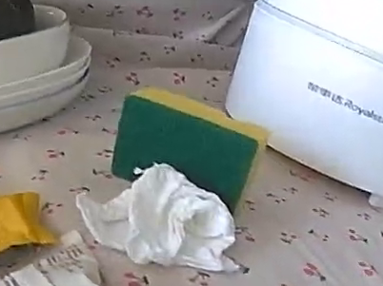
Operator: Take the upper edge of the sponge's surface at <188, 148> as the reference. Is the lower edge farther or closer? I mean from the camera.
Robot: Farther
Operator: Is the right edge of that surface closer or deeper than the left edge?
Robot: Closer
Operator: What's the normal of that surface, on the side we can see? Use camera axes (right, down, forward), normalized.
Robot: (-0.44, 0.22, -0.87)
